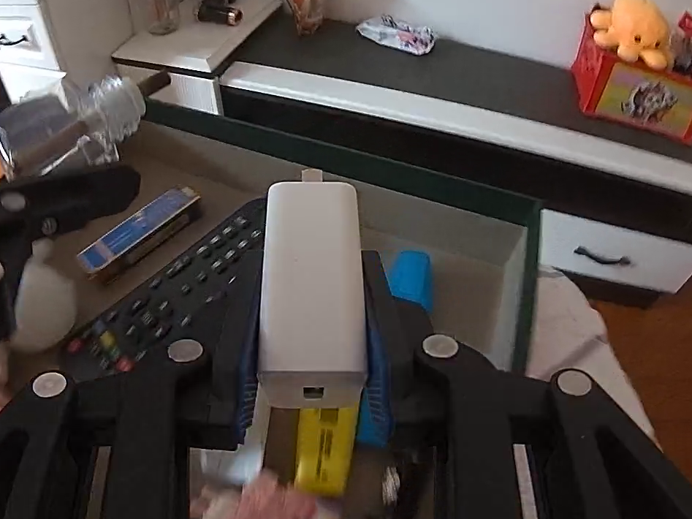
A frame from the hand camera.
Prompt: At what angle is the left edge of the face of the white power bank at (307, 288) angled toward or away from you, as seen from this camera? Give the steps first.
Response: Normal (right, down, forward): (0.07, -0.49, -0.87)
Result: 0 degrees

